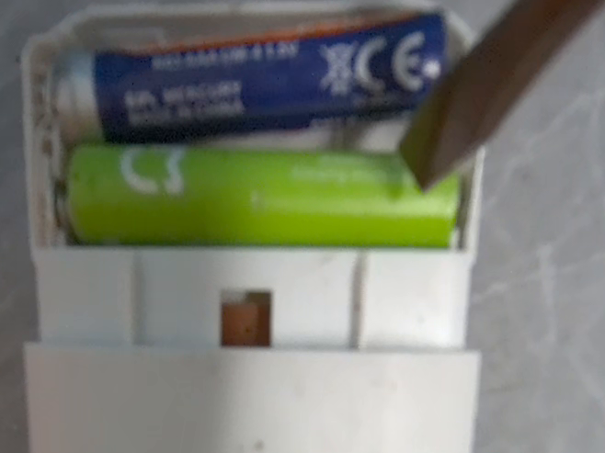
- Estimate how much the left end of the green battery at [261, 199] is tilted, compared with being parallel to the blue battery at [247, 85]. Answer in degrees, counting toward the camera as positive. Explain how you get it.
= Ends: left [64, 191]; right [458, 207]
Axis, right to left (right, down, forward): x=-1.00, y=-0.05, z=-0.05
Other ends: left [54, 106]; right [446, 63]
Other axis, right to left: x=-1.00, y=0.06, z=0.00
Result: 3
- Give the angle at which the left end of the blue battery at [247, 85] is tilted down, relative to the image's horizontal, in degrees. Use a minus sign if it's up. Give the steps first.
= Ends: left [54, 106]; right [446, 63]
Result: 6
